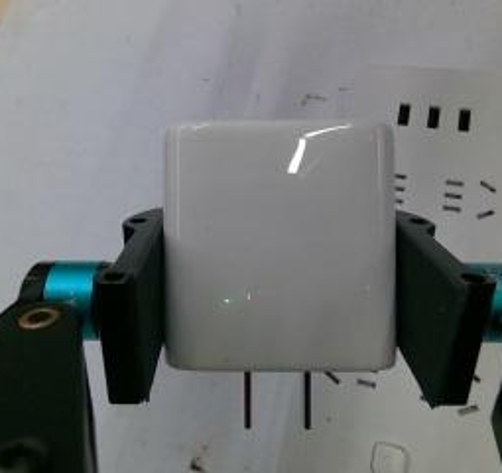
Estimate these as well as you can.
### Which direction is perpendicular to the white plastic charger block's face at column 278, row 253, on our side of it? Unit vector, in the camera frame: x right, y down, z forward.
x=-0.02, y=0.02, z=-1.00

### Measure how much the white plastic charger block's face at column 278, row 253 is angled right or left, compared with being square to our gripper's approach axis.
left by 3 deg

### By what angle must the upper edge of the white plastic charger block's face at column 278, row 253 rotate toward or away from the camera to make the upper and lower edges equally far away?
turn it away from the camera by 4 deg

